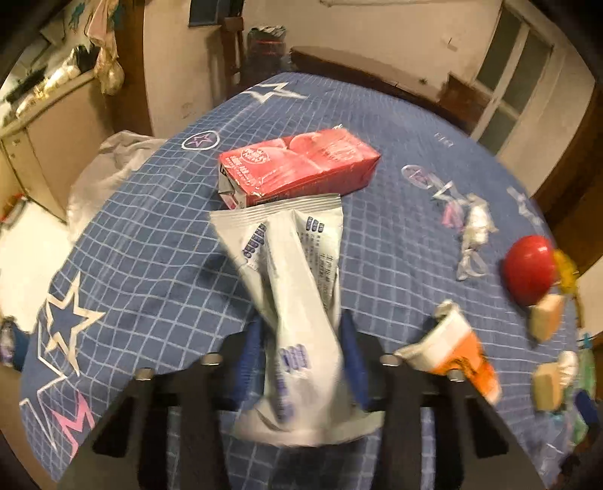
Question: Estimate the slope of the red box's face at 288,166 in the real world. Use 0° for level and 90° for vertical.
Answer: 1 degree.

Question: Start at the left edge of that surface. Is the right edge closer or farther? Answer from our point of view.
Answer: Farther.

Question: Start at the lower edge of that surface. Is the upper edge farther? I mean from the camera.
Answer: Yes.

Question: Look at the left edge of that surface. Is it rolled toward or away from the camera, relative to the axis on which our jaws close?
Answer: Toward.

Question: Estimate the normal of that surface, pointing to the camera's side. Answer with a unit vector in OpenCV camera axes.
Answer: (0.17, -0.55, -0.82)

